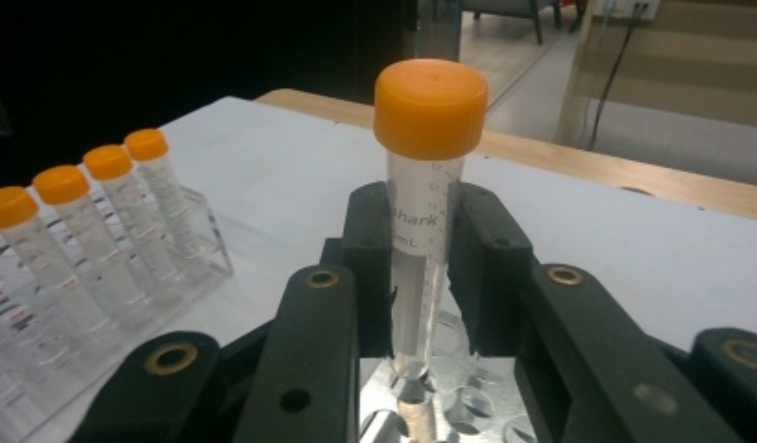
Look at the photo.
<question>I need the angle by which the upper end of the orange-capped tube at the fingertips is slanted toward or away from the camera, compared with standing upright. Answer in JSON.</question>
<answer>{"direction": "toward", "degrees": 6}</answer>
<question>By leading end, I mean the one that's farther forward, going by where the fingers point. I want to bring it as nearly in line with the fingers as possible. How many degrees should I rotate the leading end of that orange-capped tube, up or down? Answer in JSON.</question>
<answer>{"turn": "up", "degrees": 63}</answer>
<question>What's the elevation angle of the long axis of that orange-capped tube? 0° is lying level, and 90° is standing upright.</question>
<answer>84°</answer>
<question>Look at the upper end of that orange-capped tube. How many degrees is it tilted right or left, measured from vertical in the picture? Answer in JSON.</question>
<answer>{"direction": "right", "degrees": 4}</answer>
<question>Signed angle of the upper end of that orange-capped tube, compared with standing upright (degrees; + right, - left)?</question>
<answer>2</answer>
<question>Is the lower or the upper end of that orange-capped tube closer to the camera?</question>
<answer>Upper</answer>
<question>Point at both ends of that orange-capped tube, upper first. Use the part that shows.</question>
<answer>(433, 59) and (409, 379)</answer>
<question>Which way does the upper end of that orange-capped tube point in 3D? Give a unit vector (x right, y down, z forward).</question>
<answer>(-0.02, -0.71, -0.70)</answer>
